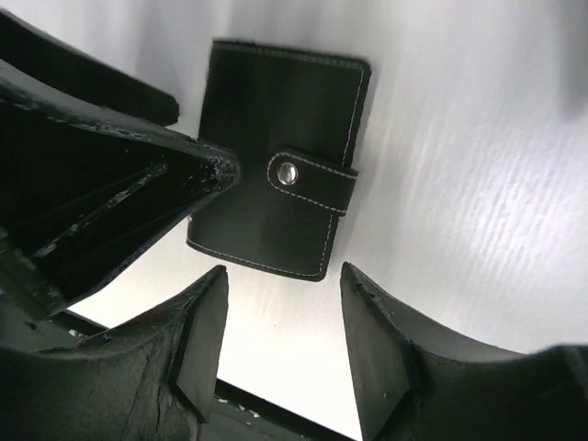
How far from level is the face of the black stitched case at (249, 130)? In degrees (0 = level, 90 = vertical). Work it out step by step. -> Normal (right, down, forward): [-0.32, 0.23, -0.92]
Up: [-0.31, 0.24, -0.92]
Result: 1 deg.
